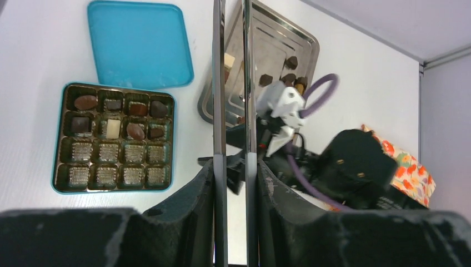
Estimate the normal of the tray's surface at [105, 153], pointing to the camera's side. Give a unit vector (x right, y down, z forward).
x=0.47, y=-0.30, z=-0.83
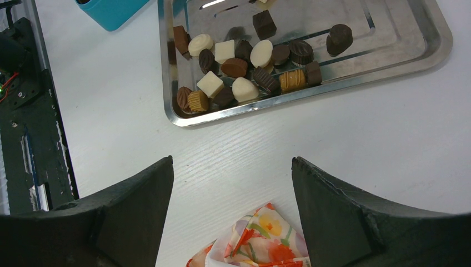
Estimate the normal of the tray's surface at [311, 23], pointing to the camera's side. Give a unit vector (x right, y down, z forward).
x=-0.26, y=-0.26, z=-0.93
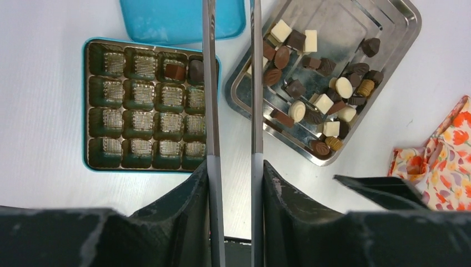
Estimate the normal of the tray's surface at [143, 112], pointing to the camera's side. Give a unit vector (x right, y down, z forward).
x=0.22, y=0.15, z=-0.96
